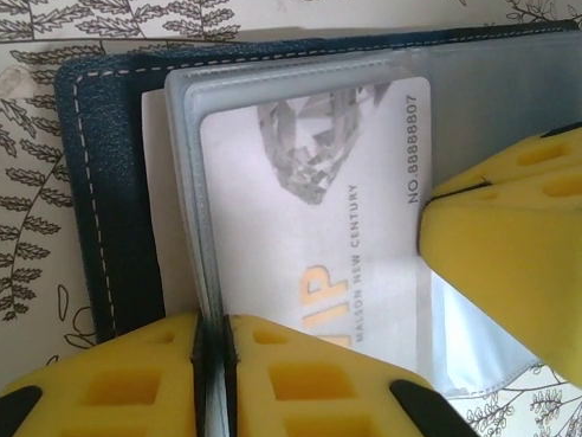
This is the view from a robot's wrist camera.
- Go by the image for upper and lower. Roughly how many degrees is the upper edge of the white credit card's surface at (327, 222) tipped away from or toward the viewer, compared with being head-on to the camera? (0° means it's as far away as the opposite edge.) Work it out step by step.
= Normal (right, down, forward): x=0.55, y=0.22, z=-0.80
Result: 17 degrees toward the viewer
